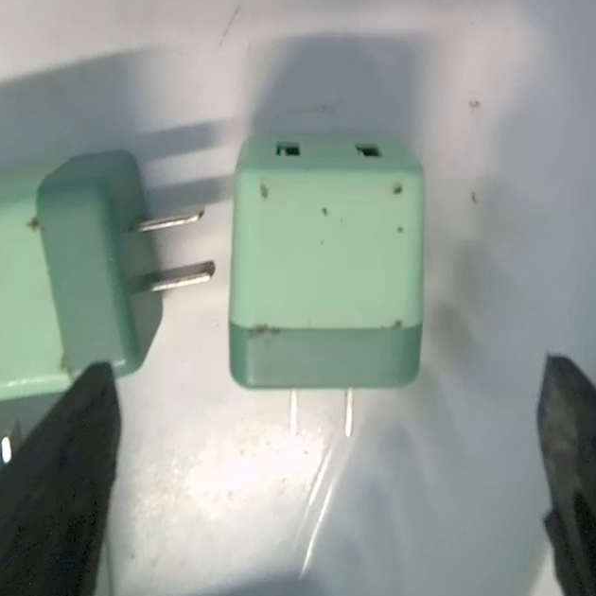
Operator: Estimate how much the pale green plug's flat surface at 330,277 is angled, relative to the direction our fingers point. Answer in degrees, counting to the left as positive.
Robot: -3
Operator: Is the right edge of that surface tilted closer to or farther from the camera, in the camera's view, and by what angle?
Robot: 4 degrees farther
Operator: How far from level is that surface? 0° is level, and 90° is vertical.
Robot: 3 degrees
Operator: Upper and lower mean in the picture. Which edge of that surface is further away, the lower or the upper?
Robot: lower
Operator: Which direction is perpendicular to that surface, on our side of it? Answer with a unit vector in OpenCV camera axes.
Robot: (0.01, 0.39, -0.92)
